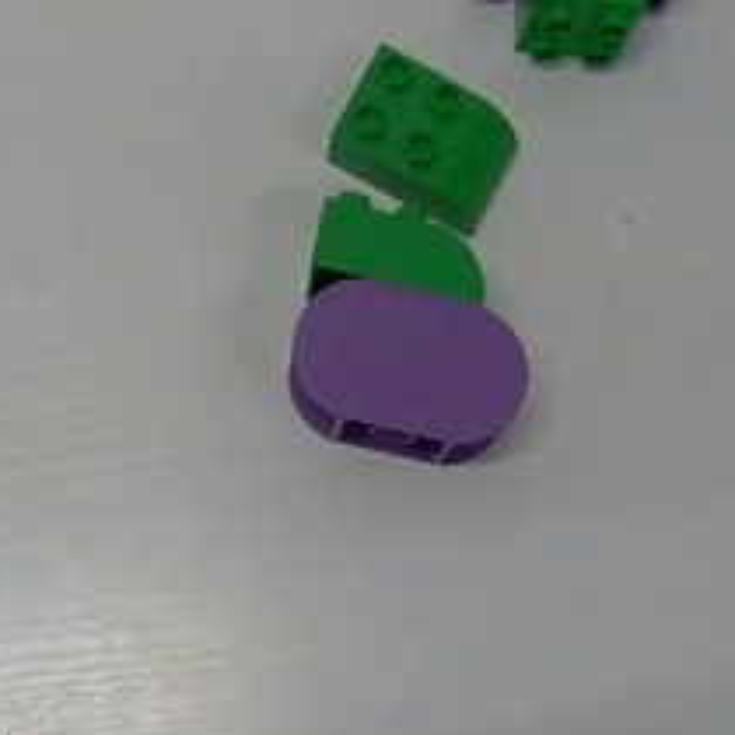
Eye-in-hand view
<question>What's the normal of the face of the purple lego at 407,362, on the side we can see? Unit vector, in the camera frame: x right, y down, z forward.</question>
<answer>(0.08, -0.24, -0.97)</answer>
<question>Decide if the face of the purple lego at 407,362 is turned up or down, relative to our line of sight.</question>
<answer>Up.</answer>
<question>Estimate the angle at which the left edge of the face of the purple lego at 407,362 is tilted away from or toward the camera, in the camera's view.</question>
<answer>Toward by 7 degrees.</answer>
